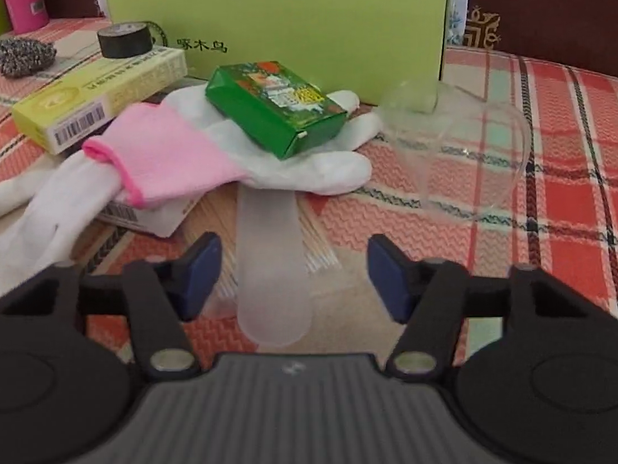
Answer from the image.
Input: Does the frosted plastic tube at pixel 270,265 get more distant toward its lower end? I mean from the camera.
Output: no
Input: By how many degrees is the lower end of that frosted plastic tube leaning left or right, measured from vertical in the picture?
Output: right by 3°
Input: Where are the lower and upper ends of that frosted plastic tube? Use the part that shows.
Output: 275,346 and 266,183
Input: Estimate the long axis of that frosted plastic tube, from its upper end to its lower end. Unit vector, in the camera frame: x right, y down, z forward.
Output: (0.10, 0.81, -0.57)
